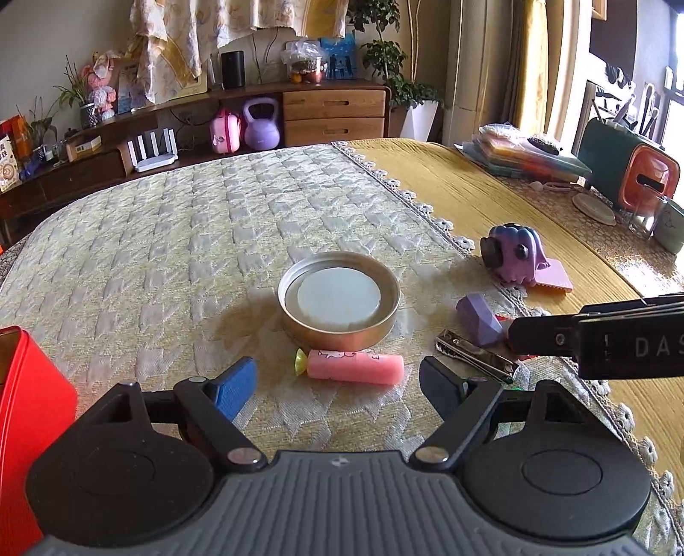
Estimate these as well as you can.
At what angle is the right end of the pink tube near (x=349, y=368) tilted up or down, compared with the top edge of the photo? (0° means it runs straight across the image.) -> Down by 7°.
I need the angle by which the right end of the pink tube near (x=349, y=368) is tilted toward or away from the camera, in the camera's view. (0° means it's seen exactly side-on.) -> 0°.
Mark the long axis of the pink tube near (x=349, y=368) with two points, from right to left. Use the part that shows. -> (x=404, y=373) and (x=295, y=360)
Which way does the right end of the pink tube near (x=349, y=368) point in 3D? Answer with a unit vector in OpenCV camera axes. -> [0.99, 0.11, -0.05]
